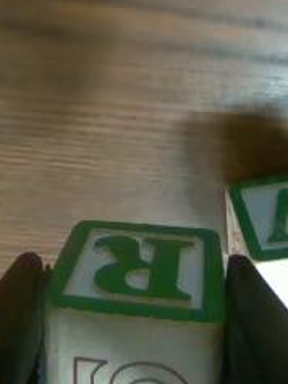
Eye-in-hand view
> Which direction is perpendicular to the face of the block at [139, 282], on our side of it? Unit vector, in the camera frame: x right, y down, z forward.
(0.00, -0.86, -0.51)
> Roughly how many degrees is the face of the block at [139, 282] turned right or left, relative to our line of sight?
0 degrees
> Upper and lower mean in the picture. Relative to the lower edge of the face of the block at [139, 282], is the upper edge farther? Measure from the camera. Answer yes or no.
yes
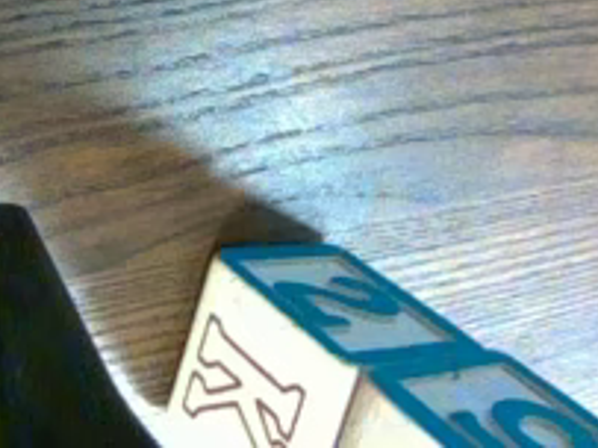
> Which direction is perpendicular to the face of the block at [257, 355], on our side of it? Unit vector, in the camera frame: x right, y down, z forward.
(-0.72, -0.04, -0.69)
